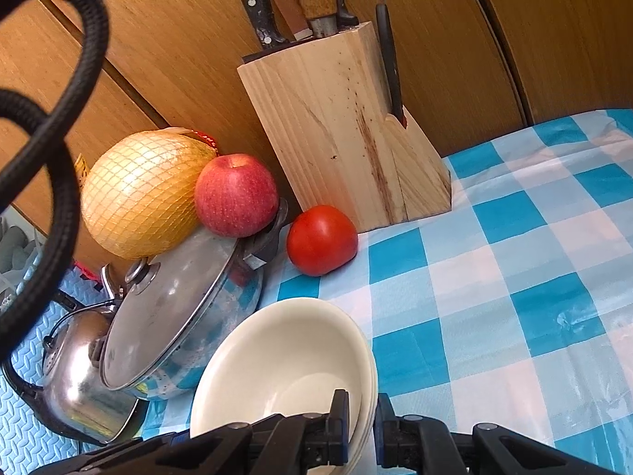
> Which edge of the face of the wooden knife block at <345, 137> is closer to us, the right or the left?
Right.
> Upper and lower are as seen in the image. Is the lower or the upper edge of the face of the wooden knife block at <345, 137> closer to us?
Upper.
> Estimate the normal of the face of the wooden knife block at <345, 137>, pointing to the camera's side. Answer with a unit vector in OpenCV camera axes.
x=-0.25, y=0.67, z=-0.70
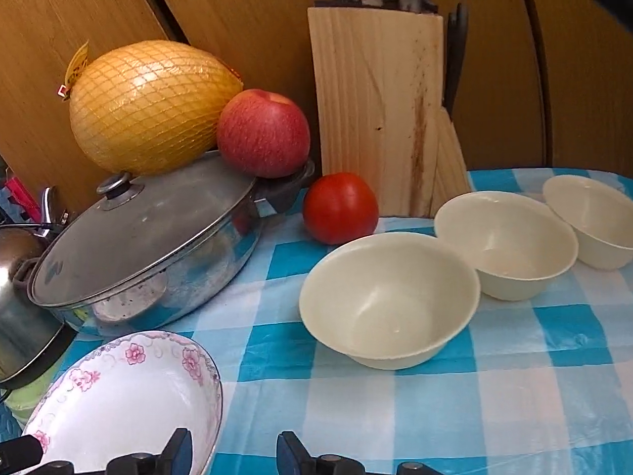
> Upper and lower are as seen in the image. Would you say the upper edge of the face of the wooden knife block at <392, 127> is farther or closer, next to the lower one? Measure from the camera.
Closer.
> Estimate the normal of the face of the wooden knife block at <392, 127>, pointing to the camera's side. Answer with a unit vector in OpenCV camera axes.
x=-0.28, y=0.57, z=-0.77
